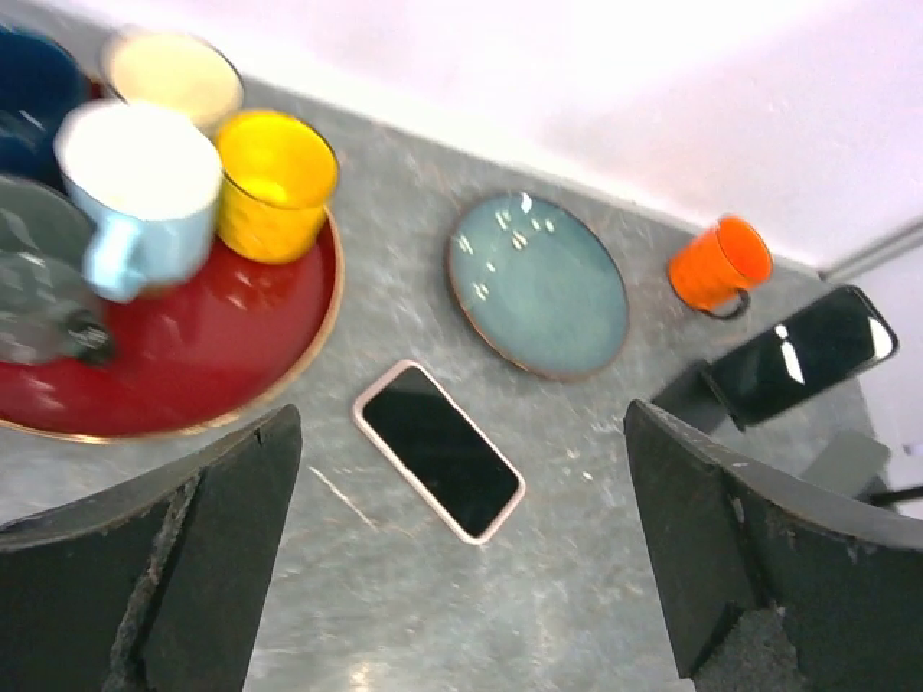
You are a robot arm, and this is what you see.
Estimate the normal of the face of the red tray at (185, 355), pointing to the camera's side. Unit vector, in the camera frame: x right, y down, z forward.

(0.42, -0.40, -0.82)

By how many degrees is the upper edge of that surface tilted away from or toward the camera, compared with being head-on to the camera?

23° away

